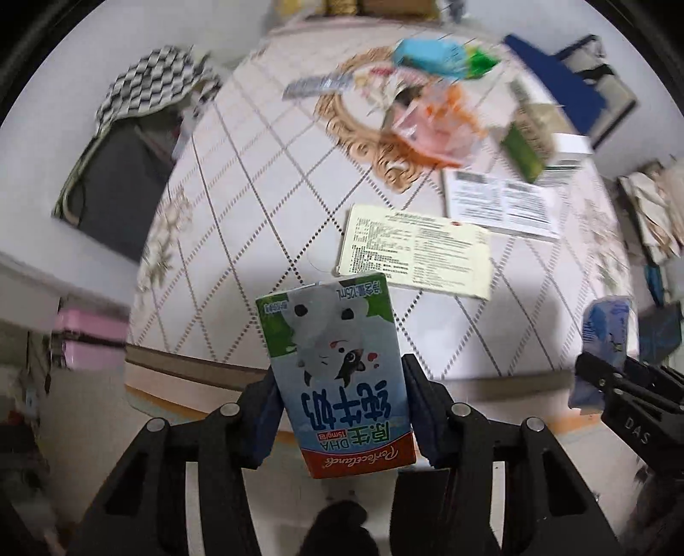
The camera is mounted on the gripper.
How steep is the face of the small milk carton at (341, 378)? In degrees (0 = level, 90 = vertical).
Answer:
16°.
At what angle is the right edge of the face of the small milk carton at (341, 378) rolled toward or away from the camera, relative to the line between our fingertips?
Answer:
2° toward.
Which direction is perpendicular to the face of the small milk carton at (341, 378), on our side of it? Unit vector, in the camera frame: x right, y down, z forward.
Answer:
[-0.02, -0.05, -1.00]
